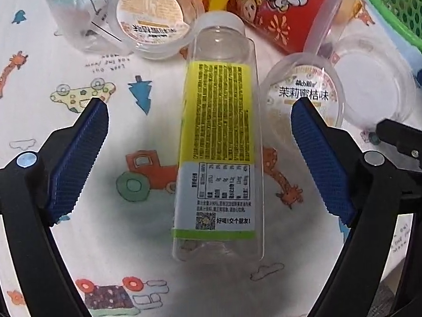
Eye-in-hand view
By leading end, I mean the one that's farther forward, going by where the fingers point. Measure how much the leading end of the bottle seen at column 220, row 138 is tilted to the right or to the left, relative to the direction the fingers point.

4° right

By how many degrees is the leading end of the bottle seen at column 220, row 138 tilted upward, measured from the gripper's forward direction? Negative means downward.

30

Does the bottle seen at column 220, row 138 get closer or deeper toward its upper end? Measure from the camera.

Deeper

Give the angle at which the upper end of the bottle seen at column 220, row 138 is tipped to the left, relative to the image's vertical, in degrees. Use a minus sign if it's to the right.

-1

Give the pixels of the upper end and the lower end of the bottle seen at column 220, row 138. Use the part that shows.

column 221, row 11 and column 216, row 262

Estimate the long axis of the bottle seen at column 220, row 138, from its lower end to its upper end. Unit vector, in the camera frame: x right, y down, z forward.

x=0.03, y=-0.95, z=0.32

